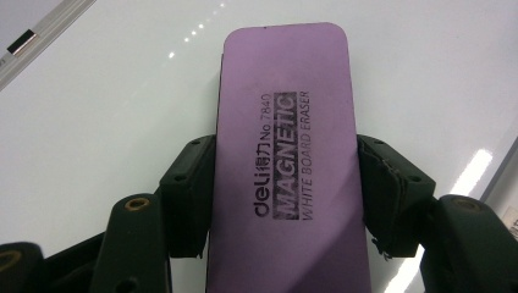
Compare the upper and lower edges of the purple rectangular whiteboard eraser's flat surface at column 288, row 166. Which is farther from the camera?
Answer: upper
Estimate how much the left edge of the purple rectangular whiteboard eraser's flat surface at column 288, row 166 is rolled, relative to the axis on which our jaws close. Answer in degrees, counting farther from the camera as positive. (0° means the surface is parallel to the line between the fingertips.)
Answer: 5
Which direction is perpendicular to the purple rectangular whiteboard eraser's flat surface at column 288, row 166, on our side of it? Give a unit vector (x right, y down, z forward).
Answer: [-0.09, -0.29, -0.95]
